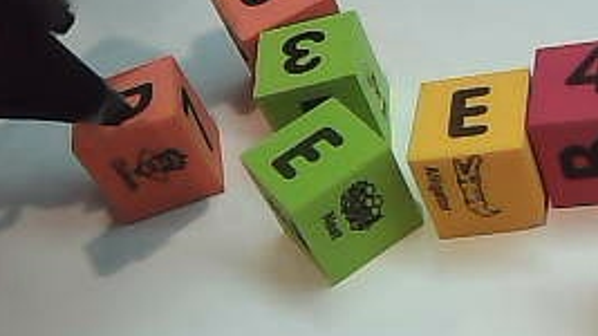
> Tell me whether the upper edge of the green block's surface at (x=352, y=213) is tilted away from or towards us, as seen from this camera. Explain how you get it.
Normal (right, down, forward): x=0.42, y=0.45, z=-0.79
Result: towards
